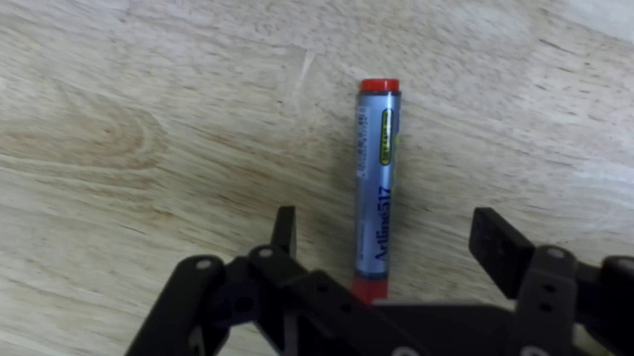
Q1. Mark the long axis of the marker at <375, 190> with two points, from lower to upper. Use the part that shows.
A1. <370, 303> and <379, 78>

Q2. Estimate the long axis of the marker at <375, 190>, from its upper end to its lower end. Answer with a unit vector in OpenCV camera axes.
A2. (0.00, 0.97, 0.22)

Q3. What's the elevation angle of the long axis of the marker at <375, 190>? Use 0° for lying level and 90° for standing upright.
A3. 1°

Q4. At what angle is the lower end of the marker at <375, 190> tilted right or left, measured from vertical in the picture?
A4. Left by 2°

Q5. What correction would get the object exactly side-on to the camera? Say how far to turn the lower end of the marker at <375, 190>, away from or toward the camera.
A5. Turn it toward the camera by 16°

